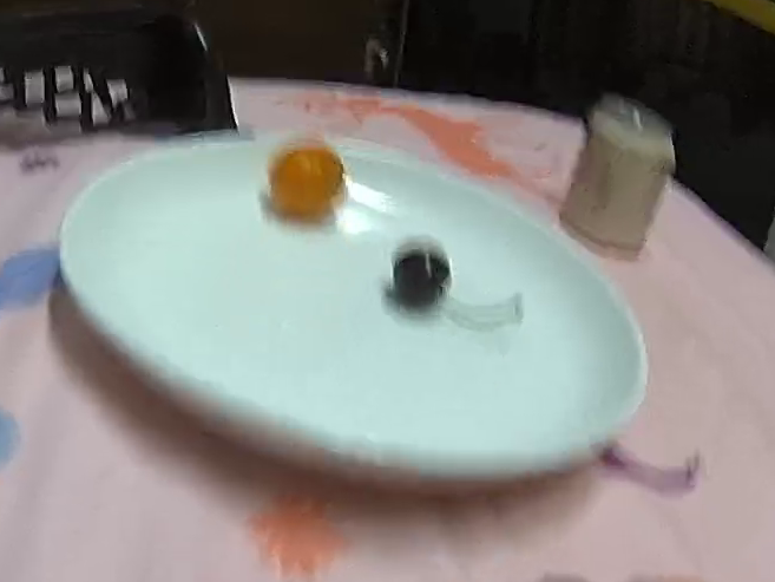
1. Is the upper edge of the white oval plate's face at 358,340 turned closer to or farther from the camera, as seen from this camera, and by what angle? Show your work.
Normal (right, down, forward): [0.25, -0.83, -0.50]
Result: Farther by 55 degrees.
